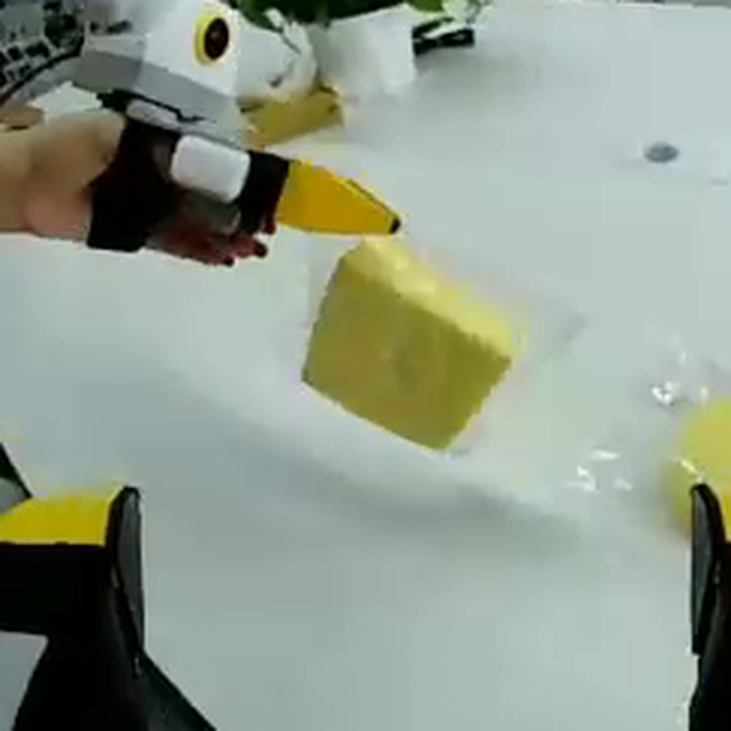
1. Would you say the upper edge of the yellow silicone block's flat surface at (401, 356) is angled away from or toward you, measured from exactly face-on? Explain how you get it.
Normal (right, down, forward): (-0.33, 0.43, -0.84)
Result: toward
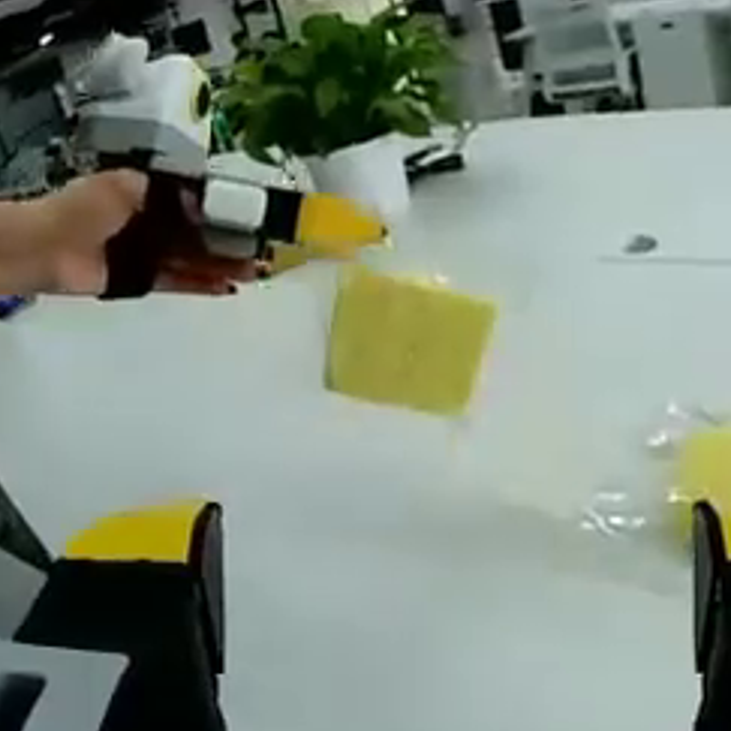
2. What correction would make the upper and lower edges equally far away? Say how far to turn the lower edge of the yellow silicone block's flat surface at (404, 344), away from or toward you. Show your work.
Normal (right, down, forward): (-0.07, 0.29, -0.96)
Result: turn it toward me by 15 degrees
